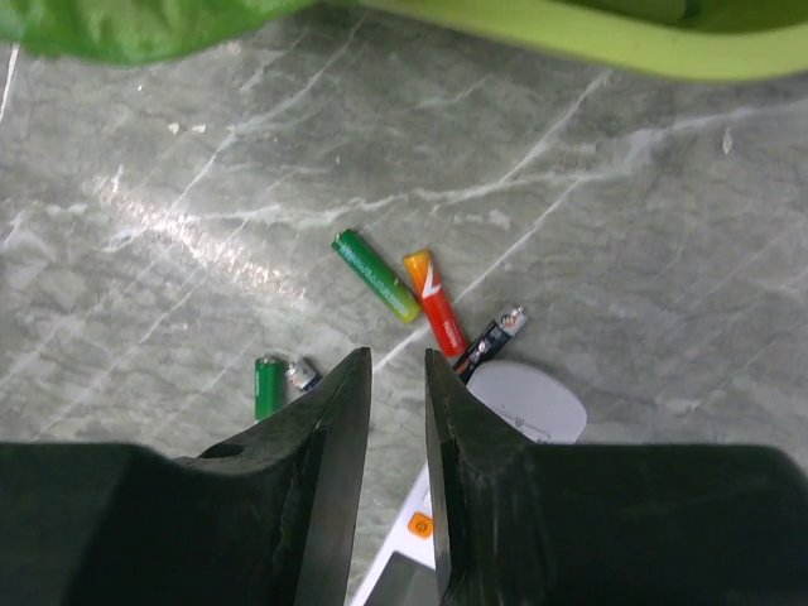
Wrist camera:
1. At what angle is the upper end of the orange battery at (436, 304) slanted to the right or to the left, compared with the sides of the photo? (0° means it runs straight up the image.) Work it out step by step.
Ends: upper (415, 253); lower (456, 356)
Result: 22 degrees left
